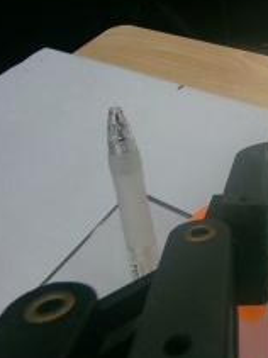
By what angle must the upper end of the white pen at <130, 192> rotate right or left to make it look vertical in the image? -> Turn it right by 11°
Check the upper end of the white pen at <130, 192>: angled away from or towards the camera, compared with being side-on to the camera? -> Towards
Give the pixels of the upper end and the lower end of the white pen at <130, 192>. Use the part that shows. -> <114, 107> and <146, 276>
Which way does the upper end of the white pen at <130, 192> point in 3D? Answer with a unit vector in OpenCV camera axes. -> x=-0.15, y=-0.91, z=-0.38
